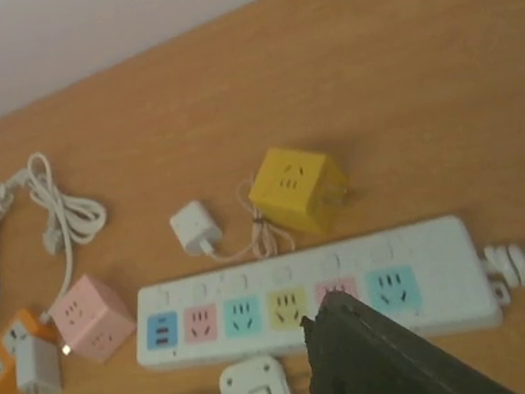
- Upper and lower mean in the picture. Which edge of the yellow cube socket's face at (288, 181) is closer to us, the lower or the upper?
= The lower edge.
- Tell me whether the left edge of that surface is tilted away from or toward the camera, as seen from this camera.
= Away from the camera.
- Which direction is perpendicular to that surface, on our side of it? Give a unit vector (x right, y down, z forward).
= [-0.41, -0.45, -0.80]
